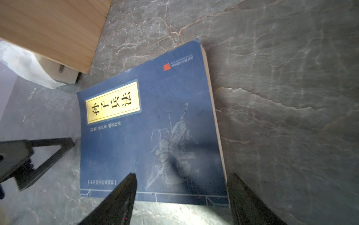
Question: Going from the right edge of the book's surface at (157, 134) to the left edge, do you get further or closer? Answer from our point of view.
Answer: Further.

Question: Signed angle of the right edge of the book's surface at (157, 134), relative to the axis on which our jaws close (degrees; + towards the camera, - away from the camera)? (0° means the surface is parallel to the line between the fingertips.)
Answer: 25

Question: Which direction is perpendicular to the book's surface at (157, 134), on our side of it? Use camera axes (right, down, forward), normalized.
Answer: (-0.42, -0.08, -0.90)

